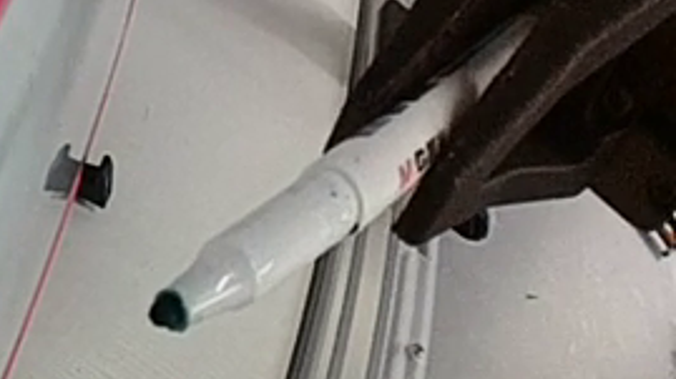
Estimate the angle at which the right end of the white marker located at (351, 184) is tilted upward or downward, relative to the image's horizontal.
40 degrees up

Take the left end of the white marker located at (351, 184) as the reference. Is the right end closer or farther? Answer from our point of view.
farther

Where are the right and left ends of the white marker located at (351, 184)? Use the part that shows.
(531, 21) and (158, 329)

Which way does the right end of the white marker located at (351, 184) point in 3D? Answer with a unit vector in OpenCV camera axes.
x=0.53, y=-0.40, z=0.75

